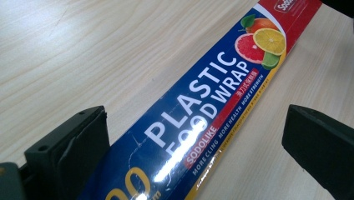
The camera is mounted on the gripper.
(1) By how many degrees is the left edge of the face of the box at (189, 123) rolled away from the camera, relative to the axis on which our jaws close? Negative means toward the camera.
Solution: -4
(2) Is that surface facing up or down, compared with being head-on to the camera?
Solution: up
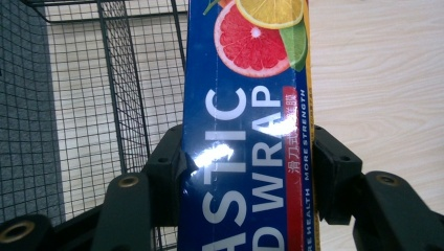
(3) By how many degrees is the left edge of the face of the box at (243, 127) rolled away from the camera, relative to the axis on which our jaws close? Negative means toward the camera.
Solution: 2
